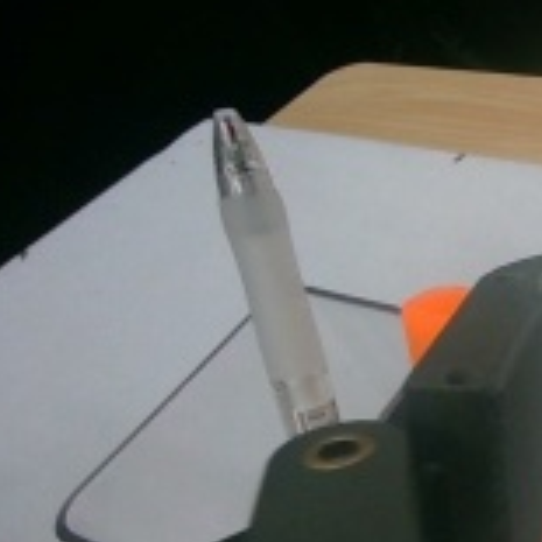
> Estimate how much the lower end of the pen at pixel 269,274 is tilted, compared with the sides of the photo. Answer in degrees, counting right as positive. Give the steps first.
Ends: lower 313,428; upper 223,110
Result: 16
